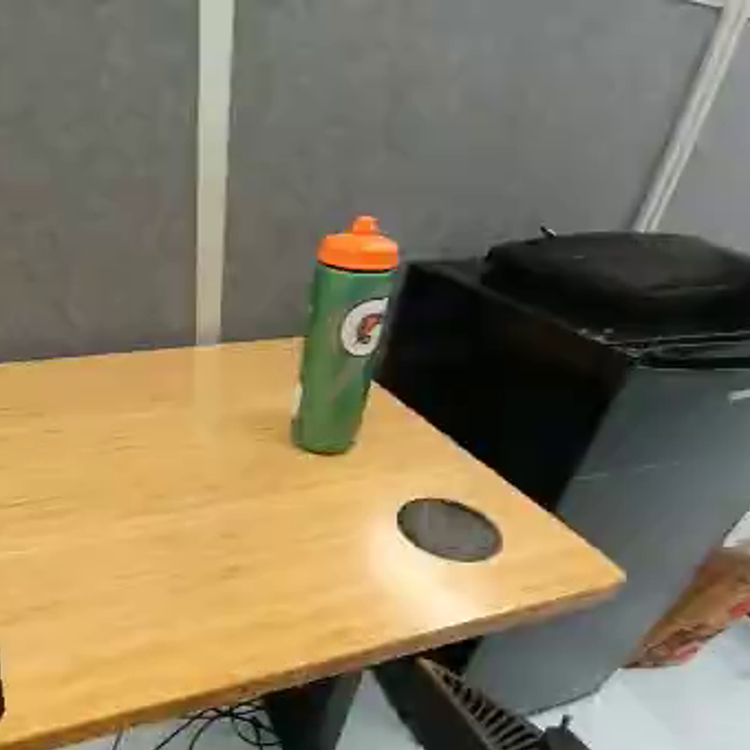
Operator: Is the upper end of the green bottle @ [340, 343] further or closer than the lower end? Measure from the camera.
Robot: closer
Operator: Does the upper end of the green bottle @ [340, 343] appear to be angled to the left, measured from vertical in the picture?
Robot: nope
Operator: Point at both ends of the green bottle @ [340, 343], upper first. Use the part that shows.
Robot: [361, 216] and [321, 453]
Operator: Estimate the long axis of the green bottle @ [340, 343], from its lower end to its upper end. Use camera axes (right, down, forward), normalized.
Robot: [0.17, -0.91, -0.39]
